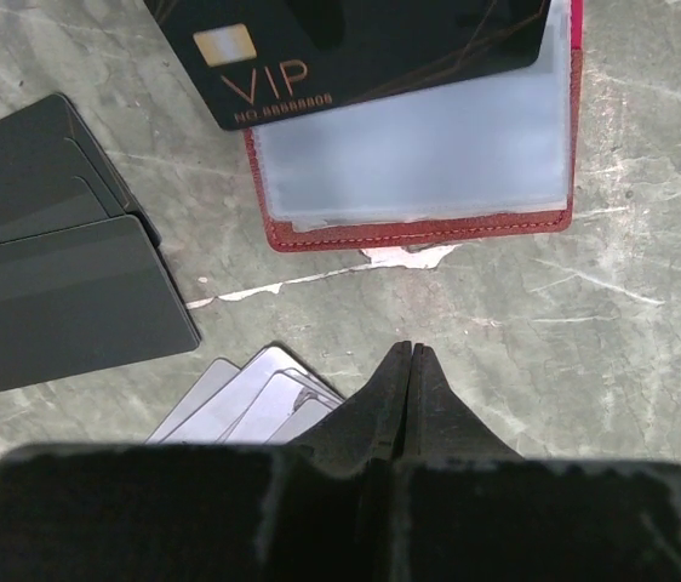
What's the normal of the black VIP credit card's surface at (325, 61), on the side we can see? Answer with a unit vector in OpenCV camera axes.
[0.19, 0.87, -0.46]
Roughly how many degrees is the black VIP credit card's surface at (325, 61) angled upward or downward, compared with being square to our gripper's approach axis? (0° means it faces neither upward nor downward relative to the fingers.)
14° down.
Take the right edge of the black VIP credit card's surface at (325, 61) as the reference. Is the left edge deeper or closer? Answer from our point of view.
Closer.
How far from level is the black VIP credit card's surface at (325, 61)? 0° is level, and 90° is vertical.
41°.
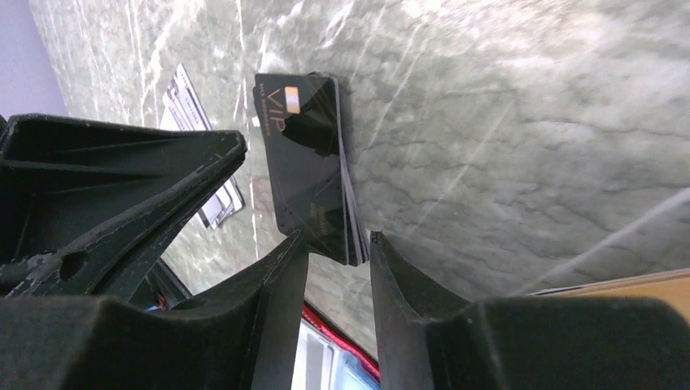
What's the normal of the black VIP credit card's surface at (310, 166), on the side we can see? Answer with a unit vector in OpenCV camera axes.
[-0.66, 0.36, -0.66]
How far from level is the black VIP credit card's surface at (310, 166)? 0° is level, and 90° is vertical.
2°.
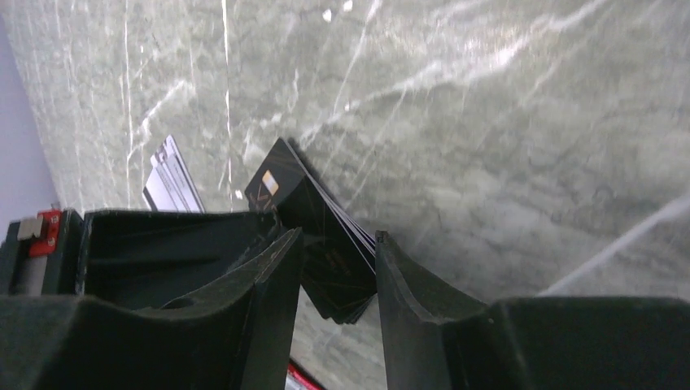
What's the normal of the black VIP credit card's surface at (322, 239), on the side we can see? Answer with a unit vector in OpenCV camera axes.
[-0.62, 0.25, -0.75]
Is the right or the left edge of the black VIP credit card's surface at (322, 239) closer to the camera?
Right.
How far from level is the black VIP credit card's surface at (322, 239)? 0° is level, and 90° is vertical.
3°.
